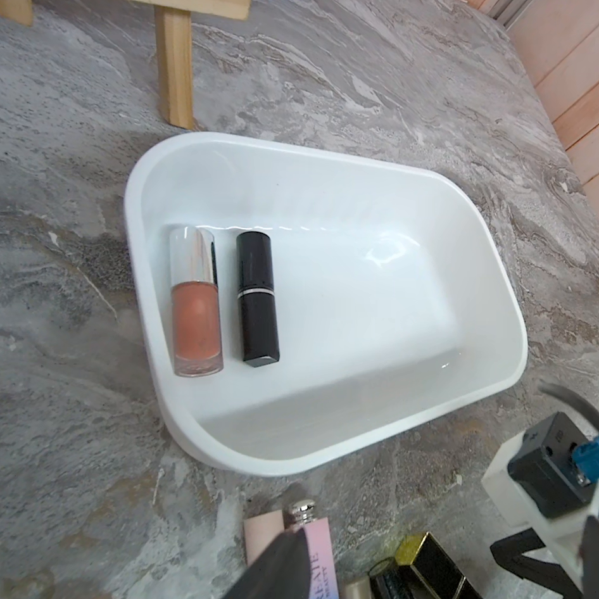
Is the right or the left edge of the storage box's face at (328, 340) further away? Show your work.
Normal (right, down, forward): x=0.38, y=-0.40, z=-0.83
Result: The right edge
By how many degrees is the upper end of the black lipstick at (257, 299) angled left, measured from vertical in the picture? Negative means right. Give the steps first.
Ends: upper (253, 232); lower (261, 366)
Result: 3
